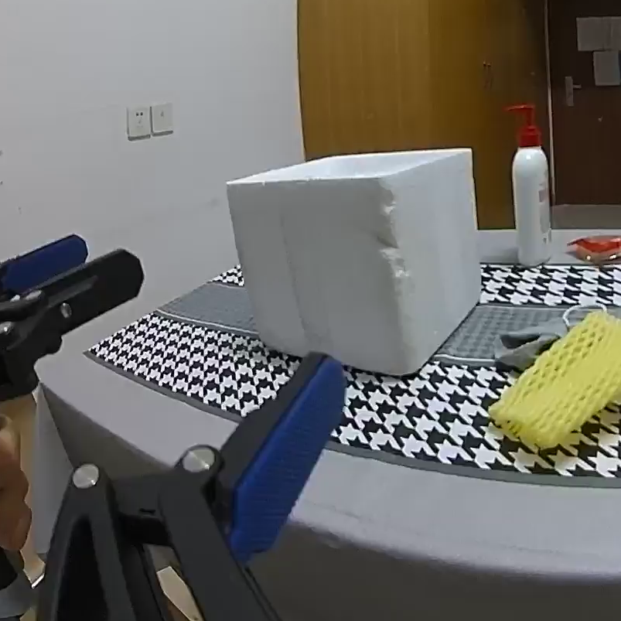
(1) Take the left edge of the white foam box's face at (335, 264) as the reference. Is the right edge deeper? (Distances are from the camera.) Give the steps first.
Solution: Normal (right, down, forward): (-0.60, 0.41, -0.68)
Result: no
